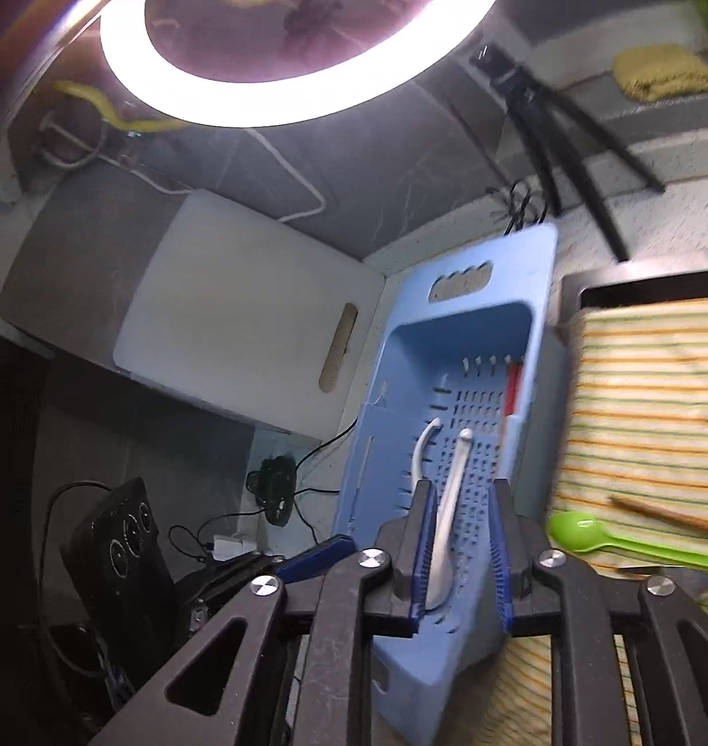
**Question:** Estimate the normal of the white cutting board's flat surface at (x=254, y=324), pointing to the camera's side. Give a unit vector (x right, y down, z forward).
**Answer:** (0.39, -0.06, -0.92)

